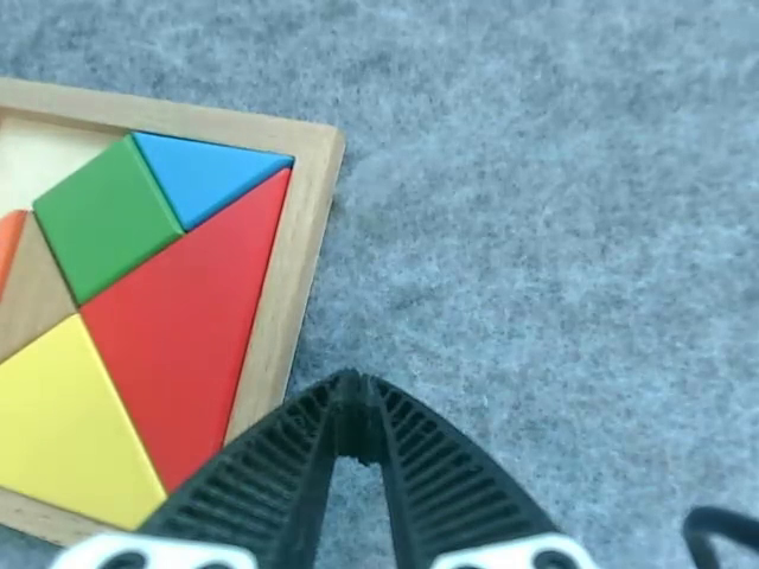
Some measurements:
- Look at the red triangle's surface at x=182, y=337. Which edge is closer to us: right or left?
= The right edge.
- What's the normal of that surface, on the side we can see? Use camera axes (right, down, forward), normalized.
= (-0.15, -0.14, -0.98)
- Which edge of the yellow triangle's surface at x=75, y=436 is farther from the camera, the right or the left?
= The left edge.
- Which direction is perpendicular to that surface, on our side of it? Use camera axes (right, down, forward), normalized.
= (-0.19, -0.13, -0.97)
